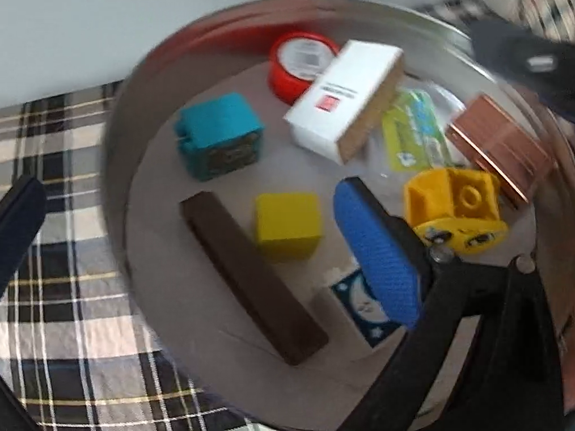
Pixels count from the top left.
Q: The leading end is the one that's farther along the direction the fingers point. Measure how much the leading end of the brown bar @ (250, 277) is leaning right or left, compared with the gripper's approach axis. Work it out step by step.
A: Ends: upper (193, 194); lower (310, 356)
Axis, lower to upper (right, down, forward): x=-0.61, y=-0.72, z=0.32
Fingers: x=-0.26, y=-0.60, z=0.75
Result: 29 degrees left
